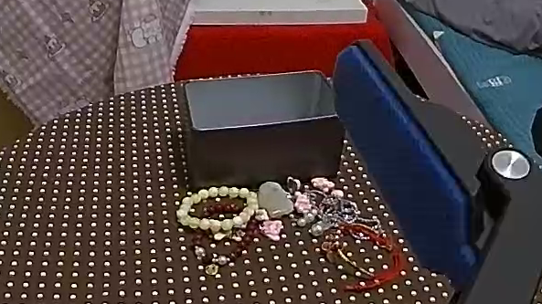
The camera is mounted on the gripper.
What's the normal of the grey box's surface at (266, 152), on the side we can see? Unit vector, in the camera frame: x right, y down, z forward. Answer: (0.23, 0.57, -0.79)
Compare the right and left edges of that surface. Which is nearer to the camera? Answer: left
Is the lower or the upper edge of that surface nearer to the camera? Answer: upper
